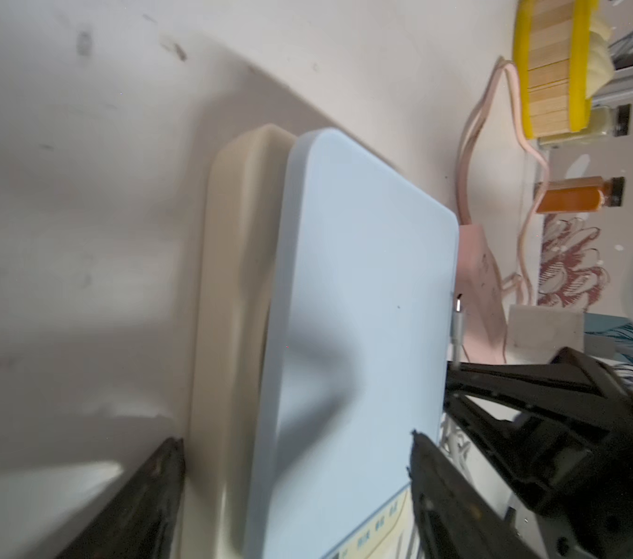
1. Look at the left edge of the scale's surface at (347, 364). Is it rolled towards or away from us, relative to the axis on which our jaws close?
Towards us.
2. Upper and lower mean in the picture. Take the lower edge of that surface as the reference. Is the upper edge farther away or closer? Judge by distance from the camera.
Closer.
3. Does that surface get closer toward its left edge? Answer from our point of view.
Yes.
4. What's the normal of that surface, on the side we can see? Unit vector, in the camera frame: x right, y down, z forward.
[0.75, 0.11, -0.65]
